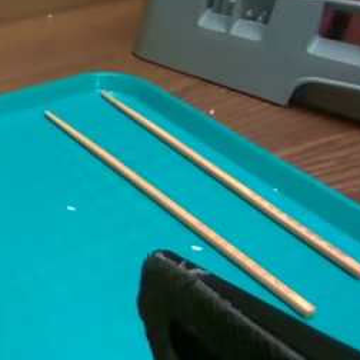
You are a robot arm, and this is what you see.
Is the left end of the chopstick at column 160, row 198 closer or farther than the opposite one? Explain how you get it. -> Ends: left column 46, row 111; right column 313, row 313
Axis, right to left (right, down, forward): x=-0.71, y=-0.54, z=0.45
Result: Farther.
